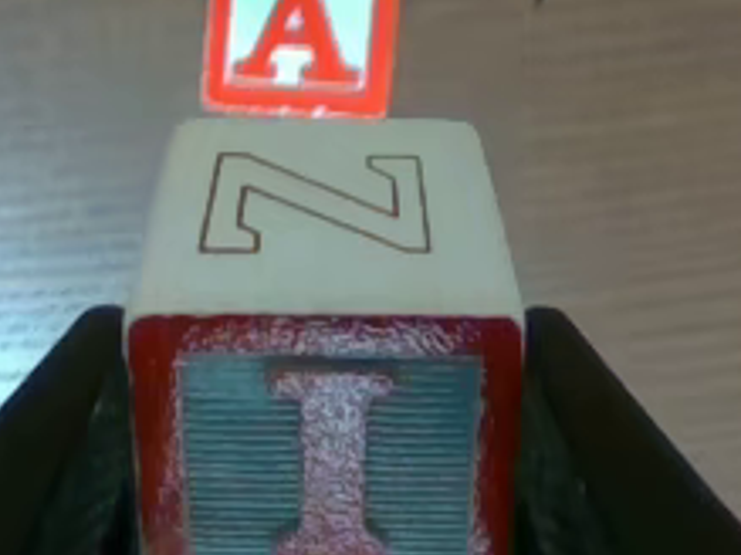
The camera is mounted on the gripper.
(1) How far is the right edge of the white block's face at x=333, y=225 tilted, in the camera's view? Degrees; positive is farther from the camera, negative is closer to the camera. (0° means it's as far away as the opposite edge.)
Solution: 4
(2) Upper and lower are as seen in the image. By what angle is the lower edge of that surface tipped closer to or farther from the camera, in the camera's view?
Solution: closer by 56 degrees
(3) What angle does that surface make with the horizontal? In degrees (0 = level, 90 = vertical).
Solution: 74 degrees
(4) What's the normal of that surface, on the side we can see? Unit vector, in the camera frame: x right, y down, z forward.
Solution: x=0.05, y=-0.80, z=-0.59
